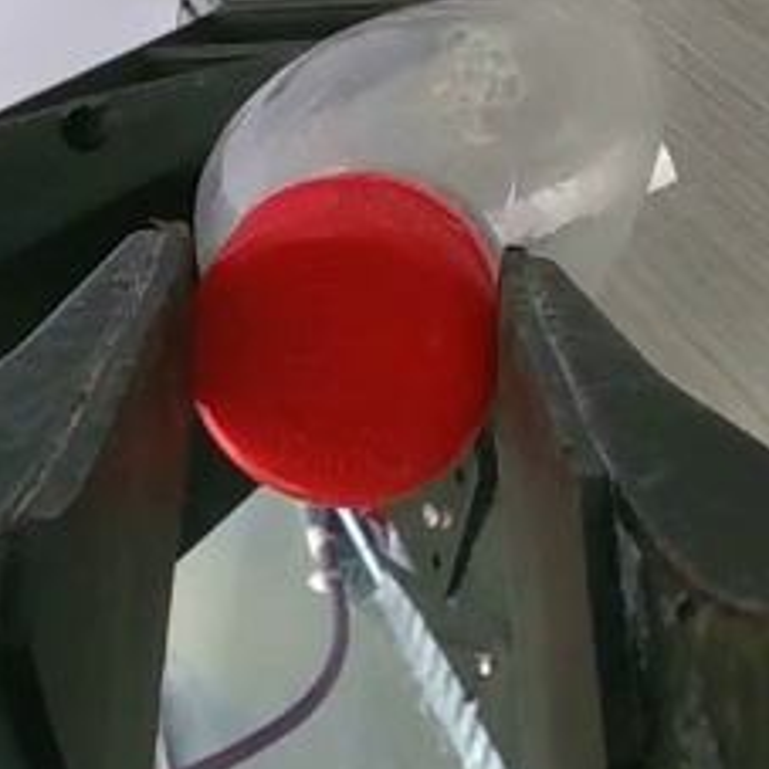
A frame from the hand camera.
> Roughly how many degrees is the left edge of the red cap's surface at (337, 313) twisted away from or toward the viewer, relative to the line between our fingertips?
Away from the viewer by 4 degrees
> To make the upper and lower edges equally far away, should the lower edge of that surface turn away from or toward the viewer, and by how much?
Turn it toward the viewer by 18 degrees
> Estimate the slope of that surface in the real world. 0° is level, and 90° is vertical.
62 degrees
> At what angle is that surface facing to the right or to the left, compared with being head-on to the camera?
To the left by 5 degrees
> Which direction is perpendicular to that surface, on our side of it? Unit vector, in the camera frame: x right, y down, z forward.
x=-0.06, y=0.35, z=-0.93
